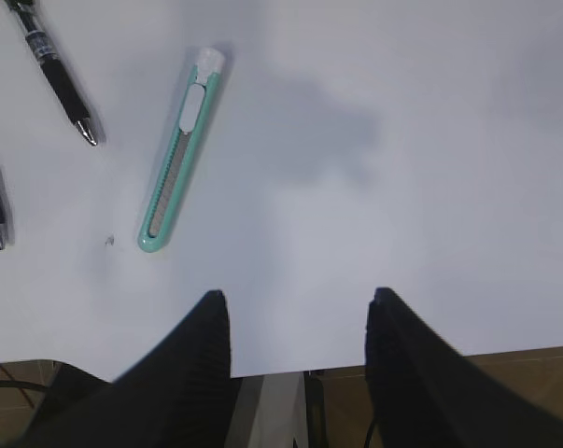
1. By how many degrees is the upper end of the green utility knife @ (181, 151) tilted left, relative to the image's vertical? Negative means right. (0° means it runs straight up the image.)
-18
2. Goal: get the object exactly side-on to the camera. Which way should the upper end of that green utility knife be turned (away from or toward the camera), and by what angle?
Turn it 8 deg away from the camera.
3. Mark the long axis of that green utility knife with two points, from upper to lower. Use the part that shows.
(214, 49) and (148, 252)
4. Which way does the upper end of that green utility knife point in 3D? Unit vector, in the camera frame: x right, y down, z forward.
(0.34, -0.91, -0.21)
